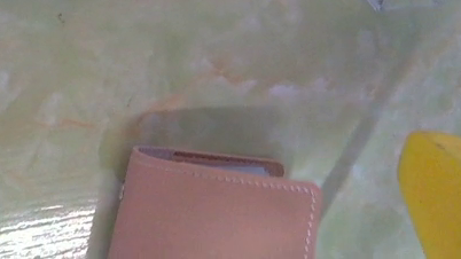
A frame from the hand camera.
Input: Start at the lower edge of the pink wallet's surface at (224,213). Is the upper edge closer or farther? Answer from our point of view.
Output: Closer
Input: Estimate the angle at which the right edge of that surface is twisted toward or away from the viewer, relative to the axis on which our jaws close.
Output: 11° away
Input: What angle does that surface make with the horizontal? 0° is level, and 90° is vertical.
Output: 17°
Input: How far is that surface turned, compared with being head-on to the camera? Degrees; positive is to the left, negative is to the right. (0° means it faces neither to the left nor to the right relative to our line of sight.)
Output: -18
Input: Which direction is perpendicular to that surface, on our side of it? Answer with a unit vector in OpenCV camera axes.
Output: [0.30, 0.25, -0.92]
